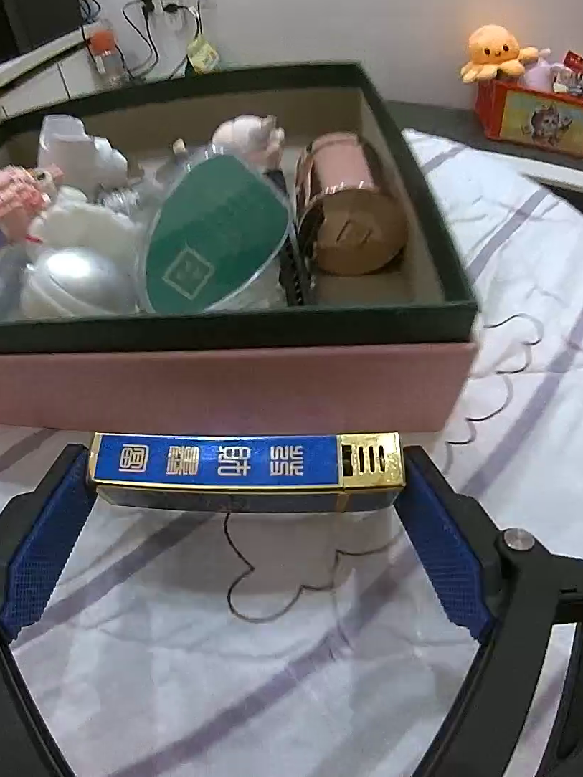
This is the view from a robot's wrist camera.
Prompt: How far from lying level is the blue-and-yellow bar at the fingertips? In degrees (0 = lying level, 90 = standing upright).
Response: 3°

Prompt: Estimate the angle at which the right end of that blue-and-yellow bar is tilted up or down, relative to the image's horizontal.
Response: 1° down

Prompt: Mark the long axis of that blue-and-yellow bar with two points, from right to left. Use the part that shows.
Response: 404,473 and 88,466

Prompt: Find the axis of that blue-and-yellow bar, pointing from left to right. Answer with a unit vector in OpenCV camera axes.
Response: x=1.00, y=0.00, z=0.00

